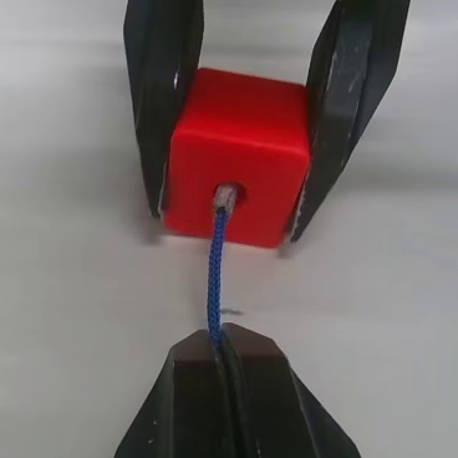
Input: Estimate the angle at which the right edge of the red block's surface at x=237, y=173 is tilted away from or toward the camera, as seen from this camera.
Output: 7 degrees toward the camera
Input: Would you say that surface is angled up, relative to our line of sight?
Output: no
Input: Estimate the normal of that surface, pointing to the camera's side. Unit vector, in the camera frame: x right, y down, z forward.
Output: x=-0.12, y=0.64, z=-0.76
